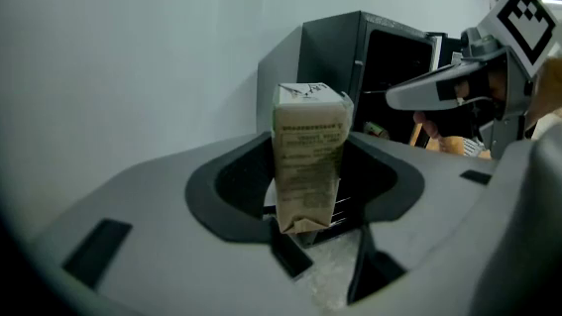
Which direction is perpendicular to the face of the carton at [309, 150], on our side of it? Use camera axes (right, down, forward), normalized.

(-0.09, 0.65, -0.76)

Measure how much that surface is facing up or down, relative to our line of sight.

down by 38 degrees

